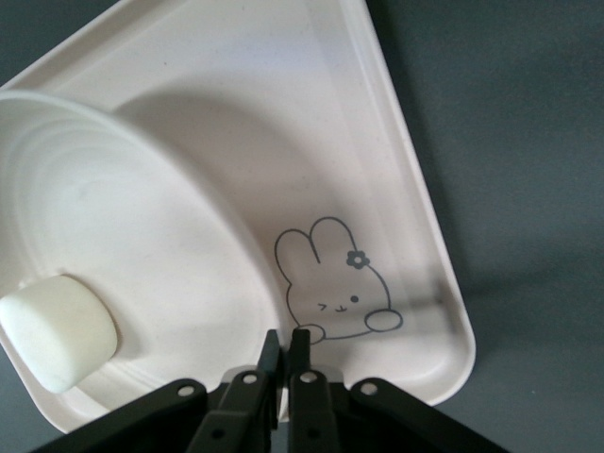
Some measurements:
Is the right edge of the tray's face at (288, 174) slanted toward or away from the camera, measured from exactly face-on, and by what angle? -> 20° toward the camera.
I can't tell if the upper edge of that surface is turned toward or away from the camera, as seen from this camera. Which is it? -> Toward the camera.
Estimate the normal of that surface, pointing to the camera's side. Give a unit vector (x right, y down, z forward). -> [-0.30, 0.27, -0.92]
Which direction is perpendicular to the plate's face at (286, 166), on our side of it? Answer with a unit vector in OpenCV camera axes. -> [-0.30, 0.27, -0.92]
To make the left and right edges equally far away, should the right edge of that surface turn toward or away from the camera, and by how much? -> Turn it 20° away from the camera.
